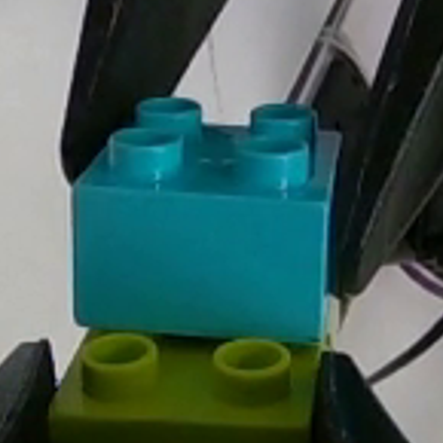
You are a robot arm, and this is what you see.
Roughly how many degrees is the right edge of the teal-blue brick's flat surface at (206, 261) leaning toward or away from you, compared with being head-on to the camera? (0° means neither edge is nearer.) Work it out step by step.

Normal (right, down, forward): (-0.10, 0.30, -0.95)
Result: toward by 7°

